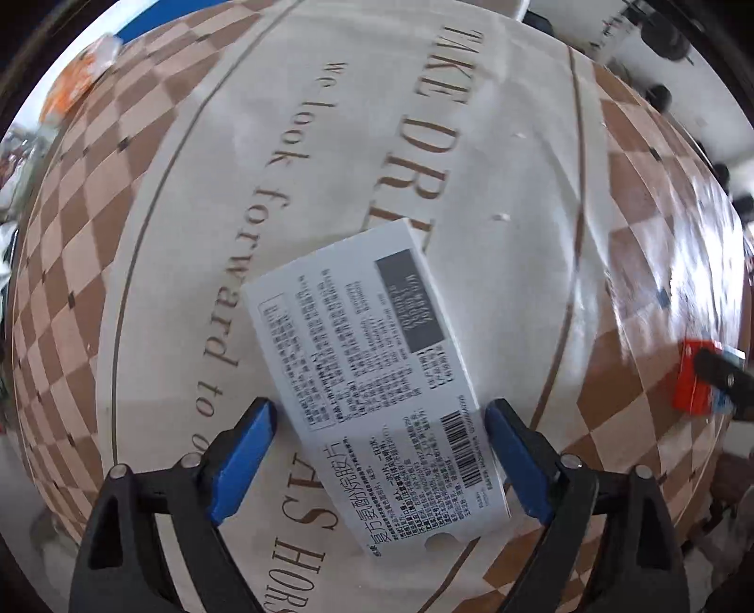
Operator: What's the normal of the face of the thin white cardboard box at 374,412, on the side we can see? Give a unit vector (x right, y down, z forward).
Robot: (-0.03, -0.03, -1.00)
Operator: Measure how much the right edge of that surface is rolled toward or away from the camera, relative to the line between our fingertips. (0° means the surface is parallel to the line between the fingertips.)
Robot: Toward the camera by 2 degrees
